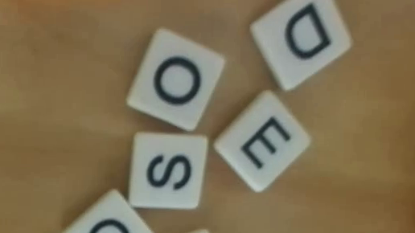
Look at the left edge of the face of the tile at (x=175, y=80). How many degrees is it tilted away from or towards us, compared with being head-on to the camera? 17° towards us
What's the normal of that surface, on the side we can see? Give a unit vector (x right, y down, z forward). (0.34, 0.07, -0.94)
